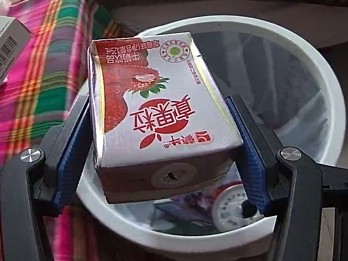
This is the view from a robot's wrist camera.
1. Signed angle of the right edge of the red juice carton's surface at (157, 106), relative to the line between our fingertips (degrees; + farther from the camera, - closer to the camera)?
-2
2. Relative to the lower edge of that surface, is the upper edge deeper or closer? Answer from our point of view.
Deeper.
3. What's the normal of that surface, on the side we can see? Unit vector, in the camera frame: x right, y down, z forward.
[0.01, -0.55, -0.83]
